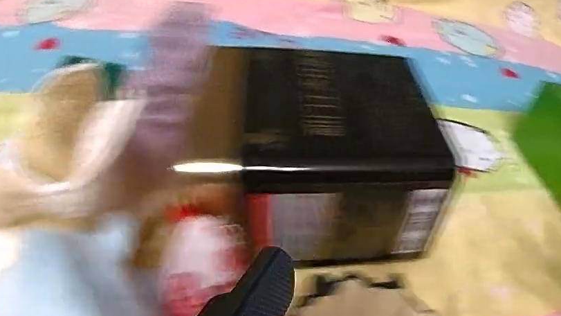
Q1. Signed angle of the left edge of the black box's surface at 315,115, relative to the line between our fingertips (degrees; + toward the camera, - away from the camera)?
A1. 16

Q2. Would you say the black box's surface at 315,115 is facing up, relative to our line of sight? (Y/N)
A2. Y

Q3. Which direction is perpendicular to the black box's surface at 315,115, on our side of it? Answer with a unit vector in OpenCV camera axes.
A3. x=0.04, y=-0.71, z=-0.70

